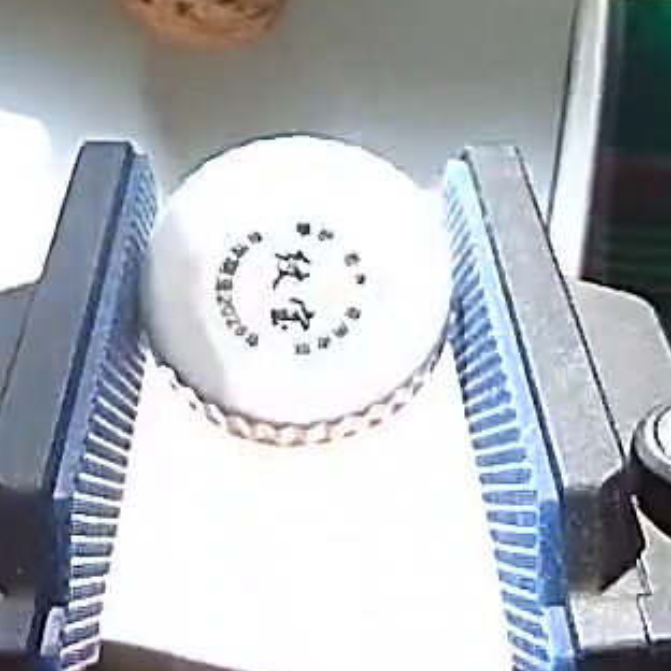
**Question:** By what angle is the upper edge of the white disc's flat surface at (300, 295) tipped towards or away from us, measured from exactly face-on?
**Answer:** 17 degrees away

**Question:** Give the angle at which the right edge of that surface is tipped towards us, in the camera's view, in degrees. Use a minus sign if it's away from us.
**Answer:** 1

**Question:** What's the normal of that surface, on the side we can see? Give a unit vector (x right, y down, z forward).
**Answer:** [0.01, -0.27, -0.96]

